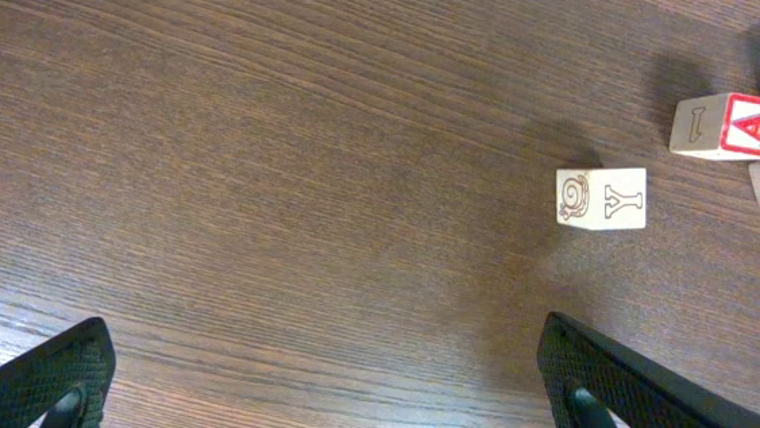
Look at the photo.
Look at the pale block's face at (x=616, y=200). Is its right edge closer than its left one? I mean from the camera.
No.
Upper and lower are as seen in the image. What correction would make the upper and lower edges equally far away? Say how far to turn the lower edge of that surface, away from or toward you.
Turn it toward me by 4°.
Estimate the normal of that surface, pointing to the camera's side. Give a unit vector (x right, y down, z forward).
[0.17, 0.09, -0.98]
